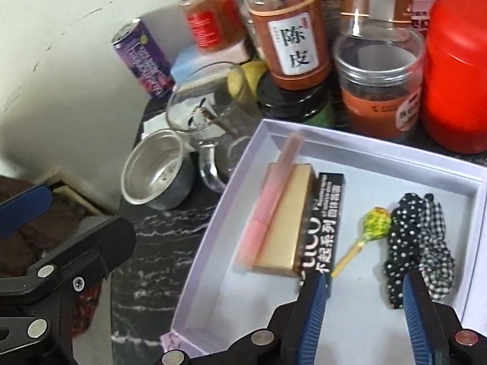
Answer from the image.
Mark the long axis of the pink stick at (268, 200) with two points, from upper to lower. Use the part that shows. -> (297, 134) and (242, 266)
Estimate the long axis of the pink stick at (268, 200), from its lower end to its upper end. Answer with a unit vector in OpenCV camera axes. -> (0.41, -0.86, 0.30)
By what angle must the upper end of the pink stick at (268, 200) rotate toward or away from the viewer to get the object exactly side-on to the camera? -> turn it toward the viewer by 17°
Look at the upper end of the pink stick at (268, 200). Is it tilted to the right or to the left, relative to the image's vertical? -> right
